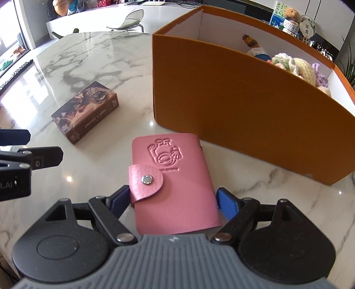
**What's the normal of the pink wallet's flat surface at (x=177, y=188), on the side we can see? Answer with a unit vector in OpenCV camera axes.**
x=0.04, y=-0.60, z=-0.80

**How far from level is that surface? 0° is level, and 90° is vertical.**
5°

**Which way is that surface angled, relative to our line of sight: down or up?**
up

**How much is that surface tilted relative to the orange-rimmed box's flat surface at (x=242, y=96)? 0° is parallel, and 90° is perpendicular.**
87°

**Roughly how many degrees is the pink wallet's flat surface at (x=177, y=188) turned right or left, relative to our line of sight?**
3° right

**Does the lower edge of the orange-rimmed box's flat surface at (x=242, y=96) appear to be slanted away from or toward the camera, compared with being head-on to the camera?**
away

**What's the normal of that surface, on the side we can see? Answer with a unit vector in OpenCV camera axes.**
x=-0.32, y=0.79, z=-0.53

